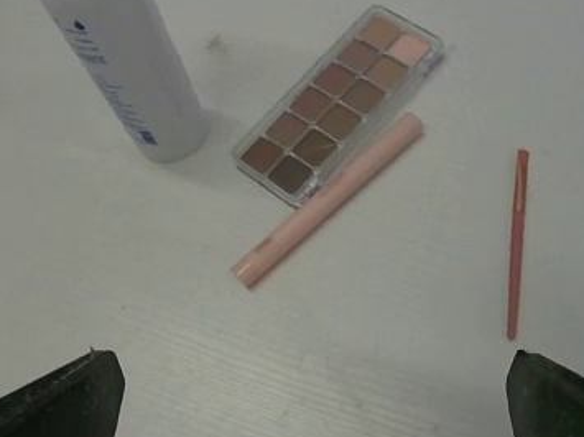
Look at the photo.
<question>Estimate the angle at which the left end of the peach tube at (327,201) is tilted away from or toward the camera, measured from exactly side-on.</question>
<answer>16° toward</answer>
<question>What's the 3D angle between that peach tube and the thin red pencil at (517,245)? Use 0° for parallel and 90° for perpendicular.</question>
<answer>37°</answer>
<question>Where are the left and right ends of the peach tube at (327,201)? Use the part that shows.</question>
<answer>(238,281) and (419,119)</answer>
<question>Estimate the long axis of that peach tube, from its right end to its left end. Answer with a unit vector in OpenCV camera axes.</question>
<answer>[-0.73, 0.65, -0.21]</answer>
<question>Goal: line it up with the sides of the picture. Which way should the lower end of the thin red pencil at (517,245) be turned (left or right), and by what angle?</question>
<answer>turn it 3° right</answer>
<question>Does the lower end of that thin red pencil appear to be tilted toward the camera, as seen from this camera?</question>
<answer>yes</answer>
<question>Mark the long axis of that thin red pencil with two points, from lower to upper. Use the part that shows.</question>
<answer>(511,339) and (522,150)</answer>
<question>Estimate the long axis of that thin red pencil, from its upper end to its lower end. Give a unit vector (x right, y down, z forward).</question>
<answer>[-0.17, 0.90, -0.41]</answer>
